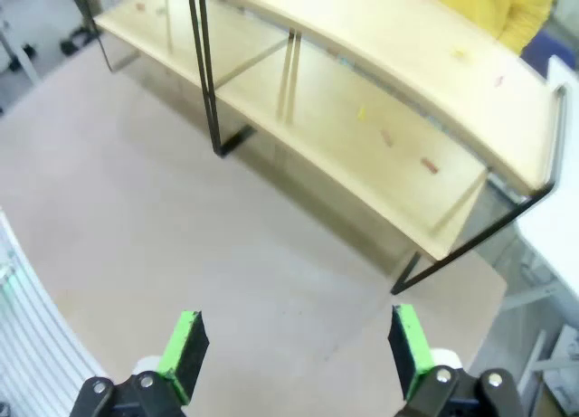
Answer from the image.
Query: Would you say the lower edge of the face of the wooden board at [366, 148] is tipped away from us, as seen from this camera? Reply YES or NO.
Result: NO
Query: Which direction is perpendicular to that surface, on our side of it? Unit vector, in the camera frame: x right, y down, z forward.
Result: (0.08, -0.43, -0.90)
